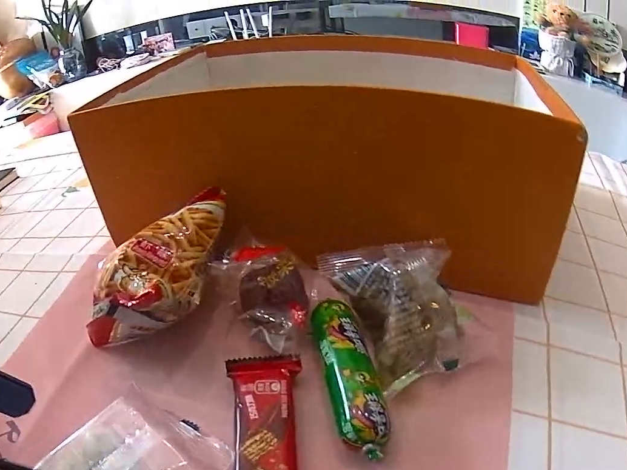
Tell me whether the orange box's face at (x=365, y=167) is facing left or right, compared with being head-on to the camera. Left.
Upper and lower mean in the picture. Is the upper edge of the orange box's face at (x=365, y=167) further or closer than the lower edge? Closer.
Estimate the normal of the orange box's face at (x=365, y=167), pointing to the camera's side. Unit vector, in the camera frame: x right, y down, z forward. [-0.24, 0.53, -0.81]
